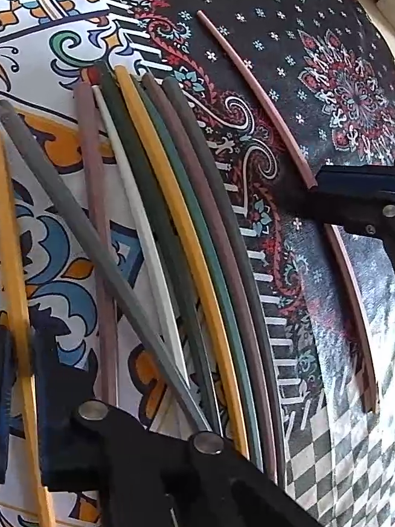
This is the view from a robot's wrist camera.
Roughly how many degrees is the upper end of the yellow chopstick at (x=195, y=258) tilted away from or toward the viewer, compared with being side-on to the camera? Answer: 6° toward
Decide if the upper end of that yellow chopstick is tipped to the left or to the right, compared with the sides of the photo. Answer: left
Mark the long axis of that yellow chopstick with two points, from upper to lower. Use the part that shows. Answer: (x=115, y=66) and (x=243, y=459)
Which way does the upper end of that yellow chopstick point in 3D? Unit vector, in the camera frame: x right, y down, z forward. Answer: (-0.32, -0.94, -0.08)
